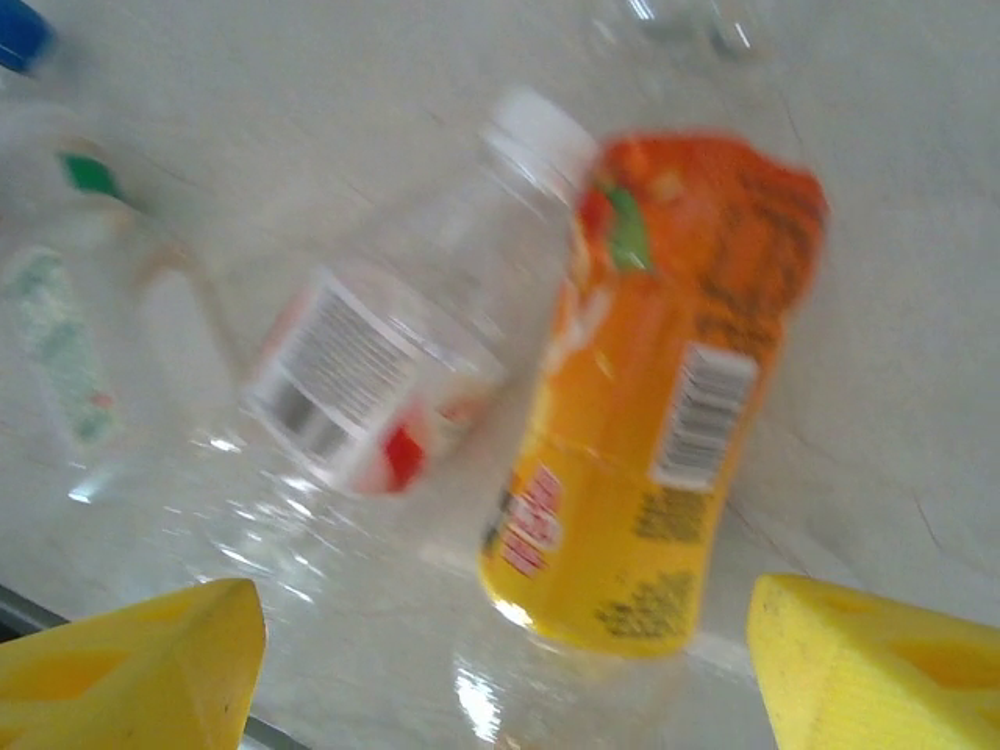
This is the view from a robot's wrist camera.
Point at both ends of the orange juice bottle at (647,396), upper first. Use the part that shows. (722,137) and (573,647)
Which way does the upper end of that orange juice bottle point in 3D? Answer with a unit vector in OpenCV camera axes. (0.25, -0.96, -0.13)
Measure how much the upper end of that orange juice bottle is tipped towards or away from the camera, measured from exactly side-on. towards by 7 deg
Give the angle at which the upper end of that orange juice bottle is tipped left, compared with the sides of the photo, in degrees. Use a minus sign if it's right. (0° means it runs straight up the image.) -16
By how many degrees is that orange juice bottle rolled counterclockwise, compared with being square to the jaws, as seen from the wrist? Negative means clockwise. -16
